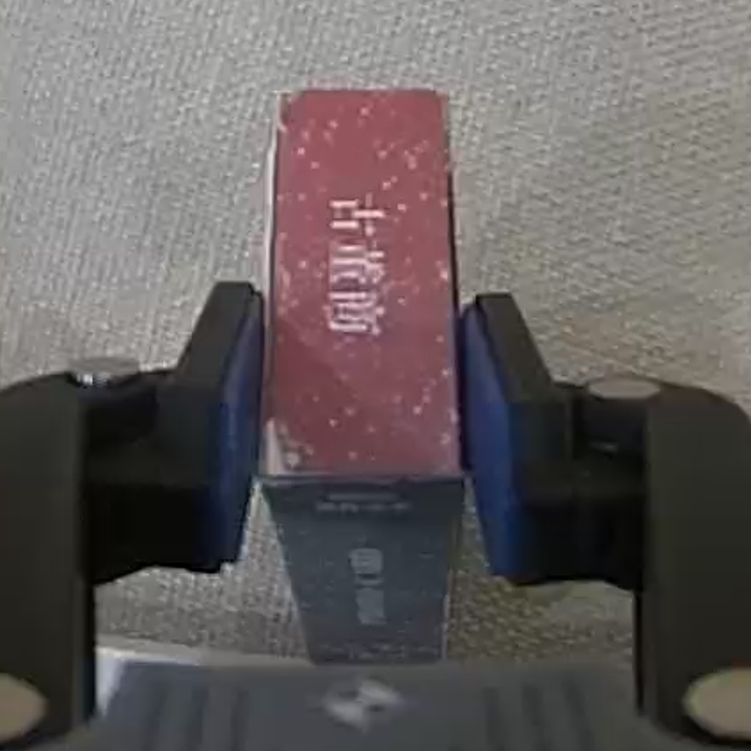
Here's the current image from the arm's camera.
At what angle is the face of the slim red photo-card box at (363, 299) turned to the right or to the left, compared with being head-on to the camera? 3 degrees left.
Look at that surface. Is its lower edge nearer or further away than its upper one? Nearer.
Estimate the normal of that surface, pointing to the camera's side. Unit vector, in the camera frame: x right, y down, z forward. x=-0.05, y=-0.37, z=-0.93
